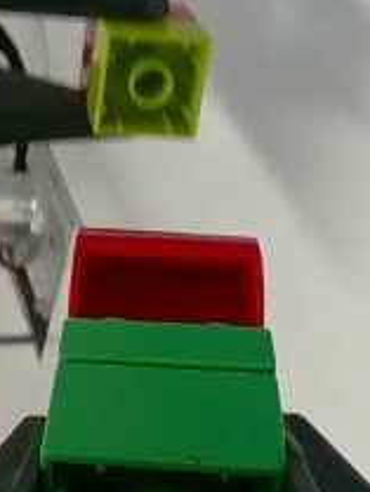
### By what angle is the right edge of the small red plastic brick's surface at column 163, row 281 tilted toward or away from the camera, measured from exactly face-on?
Away by 2°.

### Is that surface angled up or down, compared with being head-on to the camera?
Up.

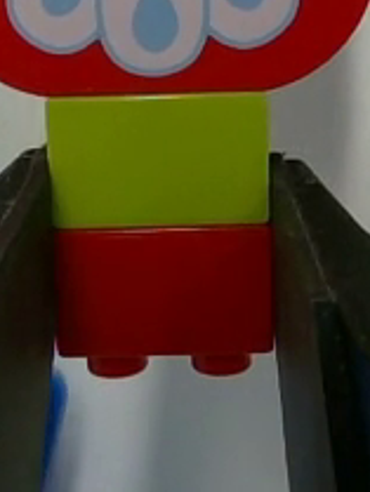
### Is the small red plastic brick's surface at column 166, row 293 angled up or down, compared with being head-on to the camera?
Down.

